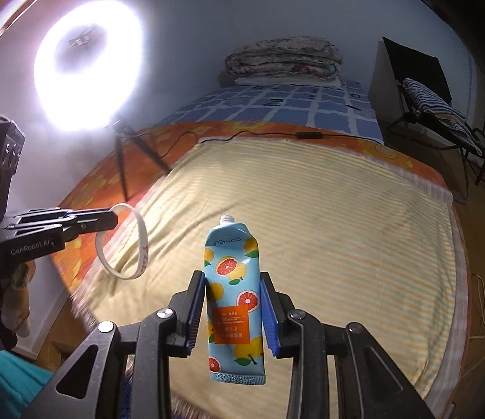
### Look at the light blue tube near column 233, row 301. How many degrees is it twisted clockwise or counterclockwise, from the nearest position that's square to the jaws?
2° CCW

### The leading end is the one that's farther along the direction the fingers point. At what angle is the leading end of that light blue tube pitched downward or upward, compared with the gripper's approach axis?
47° up

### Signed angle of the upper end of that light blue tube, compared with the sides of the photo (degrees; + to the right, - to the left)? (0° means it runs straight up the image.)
-2

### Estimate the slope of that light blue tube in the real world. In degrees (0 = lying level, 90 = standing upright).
10°

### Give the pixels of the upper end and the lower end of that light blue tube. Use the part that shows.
column 230, row 215 and column 236, row 386

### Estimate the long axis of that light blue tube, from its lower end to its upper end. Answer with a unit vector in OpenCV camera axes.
[-0.06, -0.85, 0.53]

